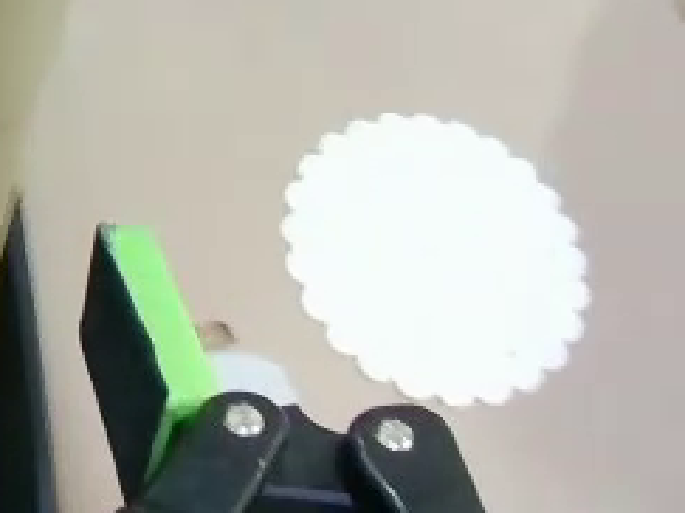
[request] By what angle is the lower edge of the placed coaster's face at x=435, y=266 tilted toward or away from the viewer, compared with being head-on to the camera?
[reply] 36° toward the viewer
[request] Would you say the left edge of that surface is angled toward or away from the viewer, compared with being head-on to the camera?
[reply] toward the viewer
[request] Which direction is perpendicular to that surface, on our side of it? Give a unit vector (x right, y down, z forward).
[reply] x=0.33, y=-0.55, z=-0.77
